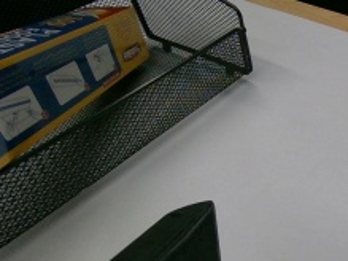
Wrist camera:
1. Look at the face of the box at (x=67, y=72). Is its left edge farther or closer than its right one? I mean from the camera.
Closer
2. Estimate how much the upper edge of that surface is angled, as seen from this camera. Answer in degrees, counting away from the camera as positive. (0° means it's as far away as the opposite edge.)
-3
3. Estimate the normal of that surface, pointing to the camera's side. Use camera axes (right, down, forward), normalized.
(0.87, 0.10, -0.49)
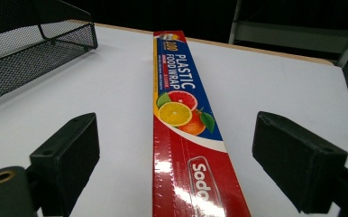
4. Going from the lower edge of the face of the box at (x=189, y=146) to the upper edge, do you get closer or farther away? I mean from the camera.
Farther away
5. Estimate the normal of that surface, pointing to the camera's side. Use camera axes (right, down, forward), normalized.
(0.03, -0.78, -0.62)
